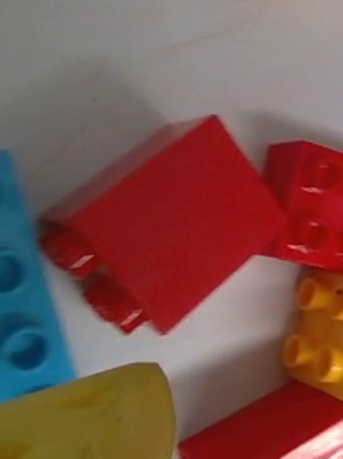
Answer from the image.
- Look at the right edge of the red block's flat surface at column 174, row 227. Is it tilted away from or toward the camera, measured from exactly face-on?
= away
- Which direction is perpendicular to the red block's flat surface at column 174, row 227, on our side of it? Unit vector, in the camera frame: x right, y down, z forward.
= x=0.33, y=0.05, z=-0.94
